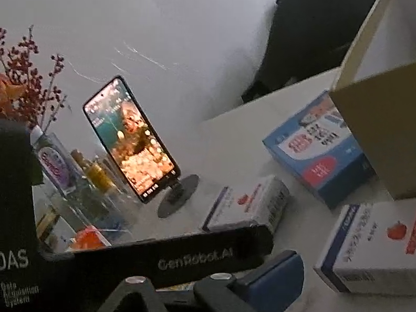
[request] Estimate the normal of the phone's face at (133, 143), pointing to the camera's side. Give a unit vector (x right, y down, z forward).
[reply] (-0.07, 0.19, -0.98)
